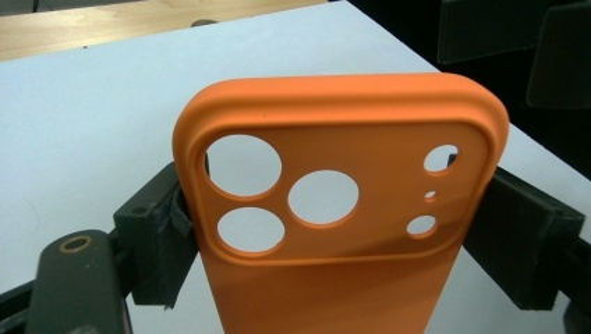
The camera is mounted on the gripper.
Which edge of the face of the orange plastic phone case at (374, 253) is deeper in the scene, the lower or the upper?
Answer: the lower edge
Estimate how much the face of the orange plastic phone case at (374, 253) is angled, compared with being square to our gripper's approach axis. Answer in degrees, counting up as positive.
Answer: -12
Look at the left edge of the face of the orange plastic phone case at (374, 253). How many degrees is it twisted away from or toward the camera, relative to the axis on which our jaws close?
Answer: 3° toward the camera
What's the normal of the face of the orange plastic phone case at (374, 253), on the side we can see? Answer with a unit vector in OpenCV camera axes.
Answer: x=0.05, y=0.49, z=-0.87
